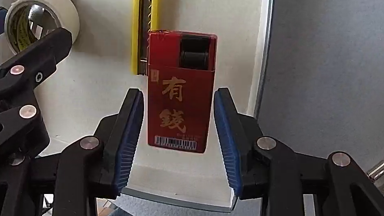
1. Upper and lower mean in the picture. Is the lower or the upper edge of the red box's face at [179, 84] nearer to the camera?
The upper edge
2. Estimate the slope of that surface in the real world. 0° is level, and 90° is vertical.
5 degrees
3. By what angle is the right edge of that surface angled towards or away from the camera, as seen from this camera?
Towards the camera by 6 degrees
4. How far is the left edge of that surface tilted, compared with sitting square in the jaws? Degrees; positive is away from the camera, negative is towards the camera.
6
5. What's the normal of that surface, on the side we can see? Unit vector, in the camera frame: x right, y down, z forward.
x=-0.05, y=0.40, z=-0.92
